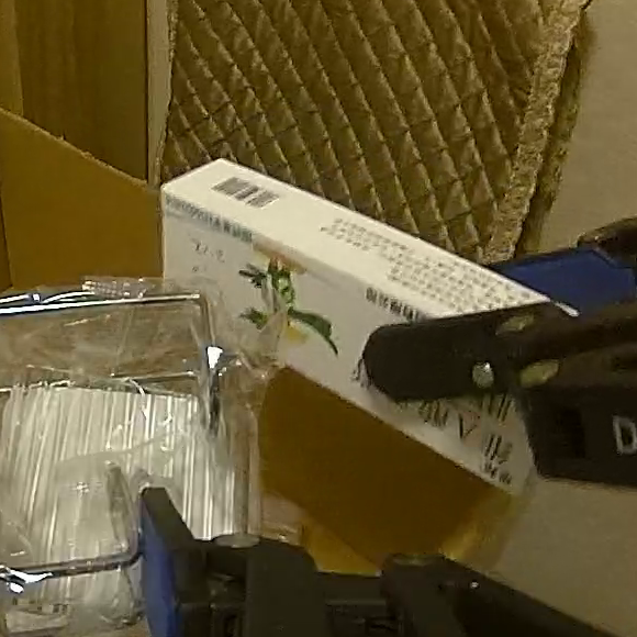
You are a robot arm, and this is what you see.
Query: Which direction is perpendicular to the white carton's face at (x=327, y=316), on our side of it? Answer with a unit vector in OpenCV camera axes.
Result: x=-0.59, y=0.40, z=-0.70
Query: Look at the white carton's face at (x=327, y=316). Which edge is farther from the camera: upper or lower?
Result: The lower edge.
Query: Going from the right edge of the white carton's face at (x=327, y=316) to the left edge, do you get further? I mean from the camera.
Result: Yes.
